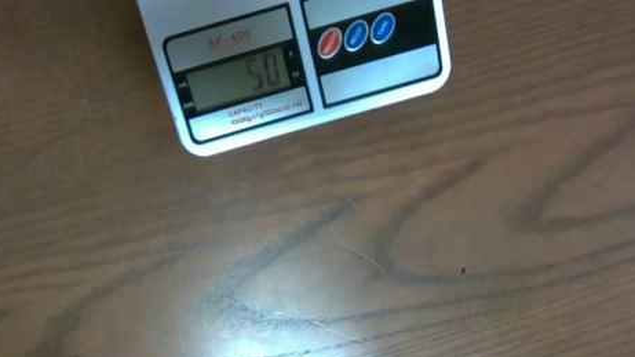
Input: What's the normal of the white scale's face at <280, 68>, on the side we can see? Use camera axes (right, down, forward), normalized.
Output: x=0.19, y=0.11, z=-0.97
